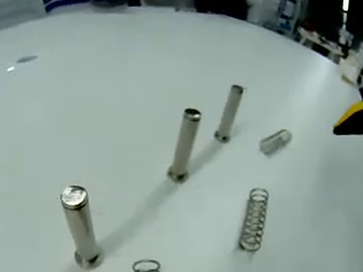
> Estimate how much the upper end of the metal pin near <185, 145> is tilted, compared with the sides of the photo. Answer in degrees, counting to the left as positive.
-14
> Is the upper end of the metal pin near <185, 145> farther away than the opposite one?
no
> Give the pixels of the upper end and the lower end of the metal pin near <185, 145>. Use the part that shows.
<193, 109> and <175, 181>
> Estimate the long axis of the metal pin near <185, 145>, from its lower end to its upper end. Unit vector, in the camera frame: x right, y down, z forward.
(0.19, -0.80, -0.57)
